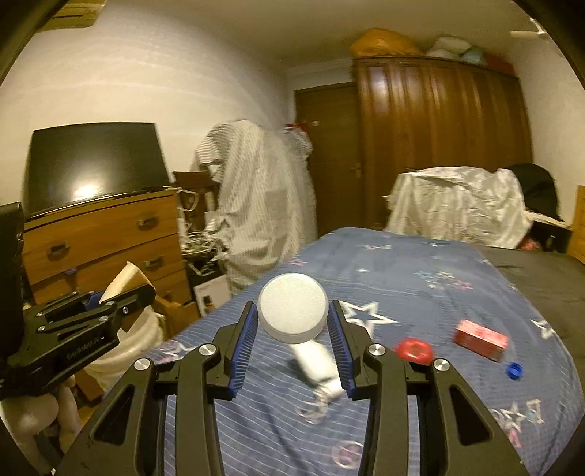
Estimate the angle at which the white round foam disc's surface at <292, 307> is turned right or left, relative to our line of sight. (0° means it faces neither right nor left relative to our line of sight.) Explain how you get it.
Normal (right, down, forward): [0.06, -0.63, -0.78]
Result: Right by 4 deg.
